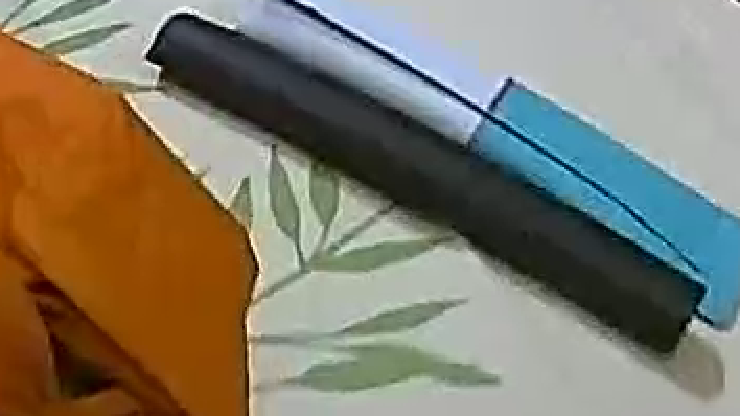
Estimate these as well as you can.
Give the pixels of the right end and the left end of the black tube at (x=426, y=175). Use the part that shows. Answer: (x=687, y=329) and (x=156, y=35)
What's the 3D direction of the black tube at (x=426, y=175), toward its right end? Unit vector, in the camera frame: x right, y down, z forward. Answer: [0.86, 0.46, -0.22]
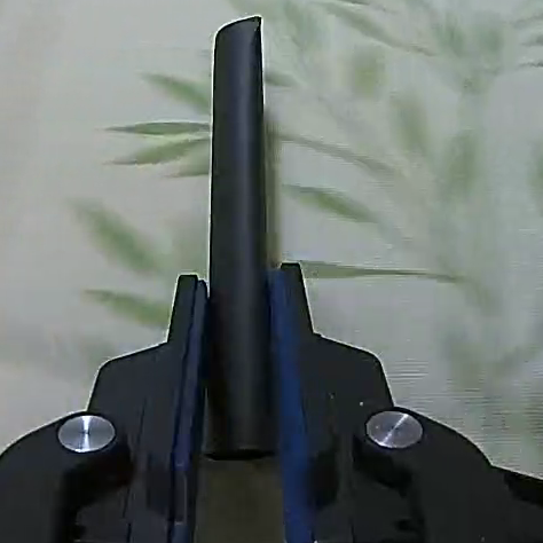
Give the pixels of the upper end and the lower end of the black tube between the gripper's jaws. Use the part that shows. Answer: (x=237, y=17) and (x=238, y=457)
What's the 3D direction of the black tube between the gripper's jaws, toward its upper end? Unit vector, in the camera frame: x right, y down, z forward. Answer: [-0.03, -0.85, 0.53]
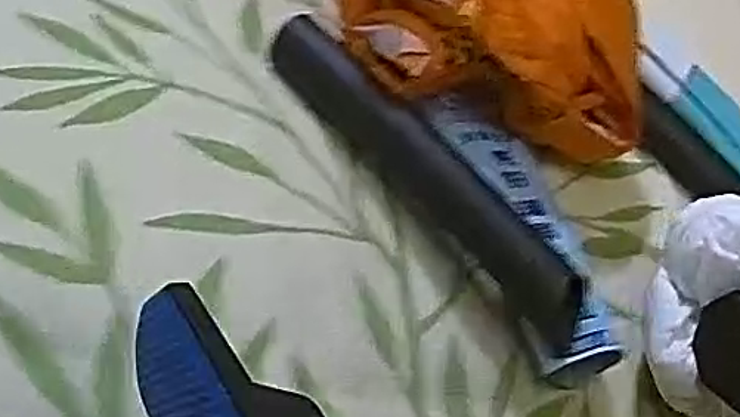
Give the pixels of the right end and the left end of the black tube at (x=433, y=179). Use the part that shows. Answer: (x=582, y=330) and (x=273, y=36)
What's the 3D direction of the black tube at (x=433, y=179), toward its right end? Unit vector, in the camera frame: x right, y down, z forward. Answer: [0.67, 0.64, -0.39]
